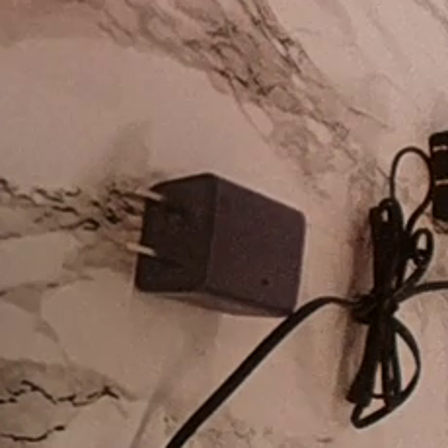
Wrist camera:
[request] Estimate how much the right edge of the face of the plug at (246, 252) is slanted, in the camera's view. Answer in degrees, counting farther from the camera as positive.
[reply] 45
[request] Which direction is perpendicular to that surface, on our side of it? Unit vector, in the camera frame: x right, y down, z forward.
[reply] x=0.68, y=-0.07, z=-0.73
